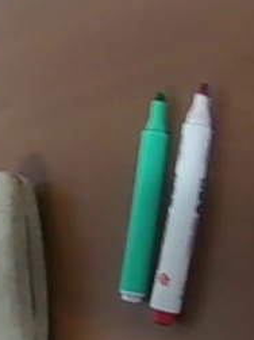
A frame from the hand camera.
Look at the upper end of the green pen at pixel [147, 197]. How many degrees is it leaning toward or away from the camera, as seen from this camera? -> 8° away
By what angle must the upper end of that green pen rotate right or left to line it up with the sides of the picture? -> turn it 7° left
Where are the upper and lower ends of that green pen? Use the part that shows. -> [158, 92] and [134, 302]
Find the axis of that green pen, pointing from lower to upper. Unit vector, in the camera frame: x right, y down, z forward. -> x=0.12, y=-0.98, z=0.17
